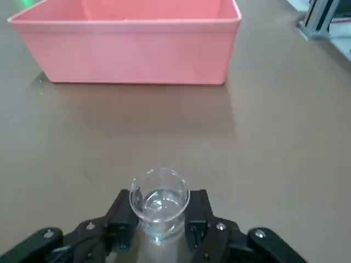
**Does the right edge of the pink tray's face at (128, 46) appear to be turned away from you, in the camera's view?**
no

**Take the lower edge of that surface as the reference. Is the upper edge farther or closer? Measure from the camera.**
closer

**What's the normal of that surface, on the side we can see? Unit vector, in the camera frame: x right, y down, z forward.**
[-0.08, 0.77, -0.63]

